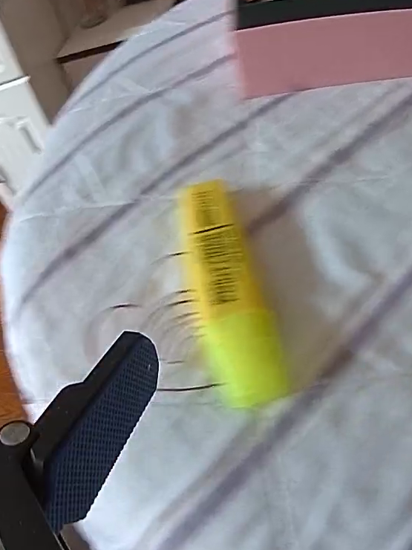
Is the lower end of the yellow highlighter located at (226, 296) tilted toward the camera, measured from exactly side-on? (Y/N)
Y

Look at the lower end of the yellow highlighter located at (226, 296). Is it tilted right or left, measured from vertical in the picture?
Right.

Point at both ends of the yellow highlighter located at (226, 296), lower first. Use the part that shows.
(258, 408) and (199, 182)

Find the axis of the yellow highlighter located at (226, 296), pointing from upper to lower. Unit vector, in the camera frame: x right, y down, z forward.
x=0.17, y=0.78, z=-0.60

